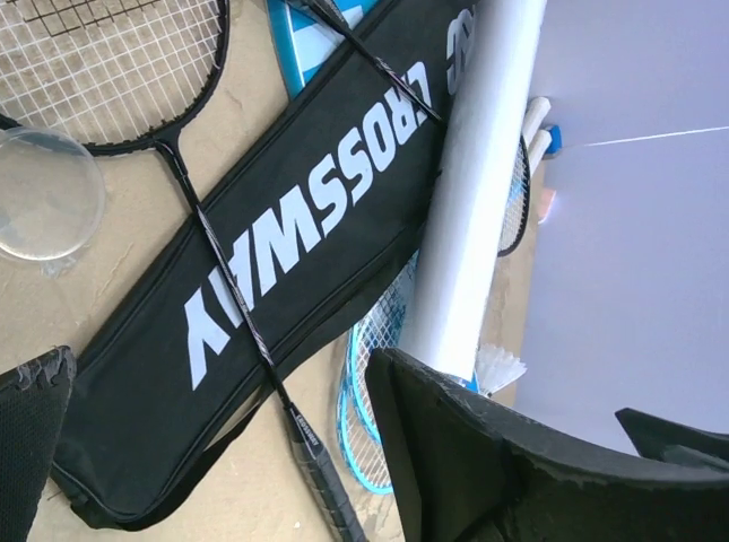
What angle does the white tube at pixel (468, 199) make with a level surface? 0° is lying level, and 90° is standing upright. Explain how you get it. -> Ends: upper (512, 0); lower (430, 370)
Axis, lower to upper (right, down, forward): (0.22, -0.96, 0.14)
Up: (0.82, 0.06, -0.57)
Result: 3°
